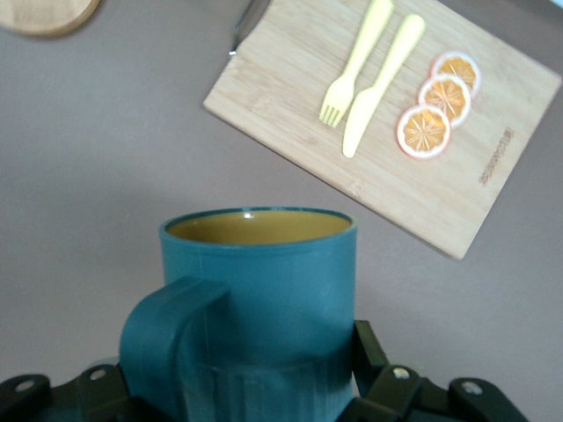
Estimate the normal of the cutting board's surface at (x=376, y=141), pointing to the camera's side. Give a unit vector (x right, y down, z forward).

(0.04, -0.04, -1.00)

